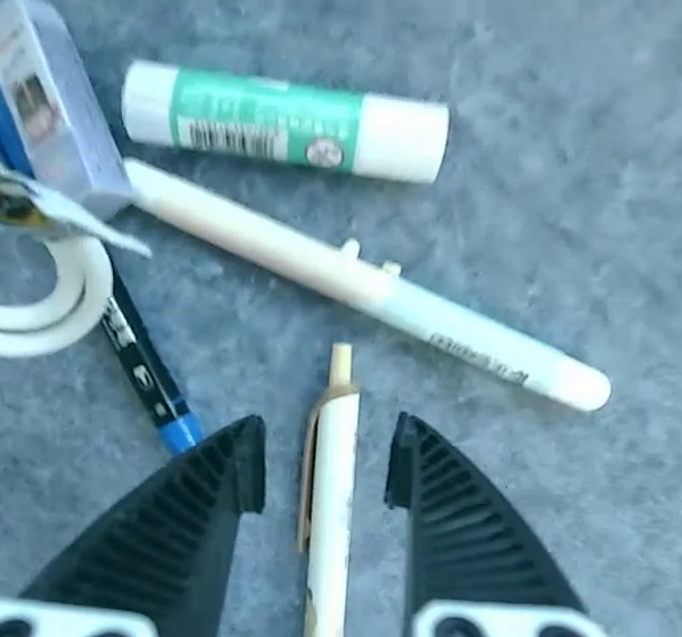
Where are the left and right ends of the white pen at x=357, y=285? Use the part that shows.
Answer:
x=120, y=175 and x=606, y=400
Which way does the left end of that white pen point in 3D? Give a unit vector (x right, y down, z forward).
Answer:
x=-0.91, y=-0.42, z=-0.02
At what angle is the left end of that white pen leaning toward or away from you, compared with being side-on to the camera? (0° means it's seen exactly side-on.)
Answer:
Toward by 1°.
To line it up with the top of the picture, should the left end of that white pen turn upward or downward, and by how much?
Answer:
Turn it down by 25°.
